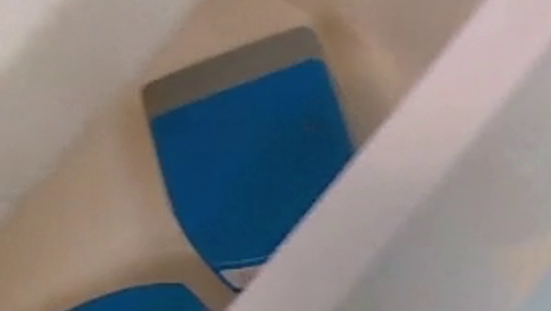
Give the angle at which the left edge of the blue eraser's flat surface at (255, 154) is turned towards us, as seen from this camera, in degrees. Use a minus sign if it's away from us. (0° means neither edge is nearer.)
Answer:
-21
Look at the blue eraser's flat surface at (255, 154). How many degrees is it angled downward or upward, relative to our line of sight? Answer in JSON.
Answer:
{"direction": "up", "degrees": 25}
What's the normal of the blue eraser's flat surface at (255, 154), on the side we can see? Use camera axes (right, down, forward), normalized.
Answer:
[-0.31, -0.41, -0.86]
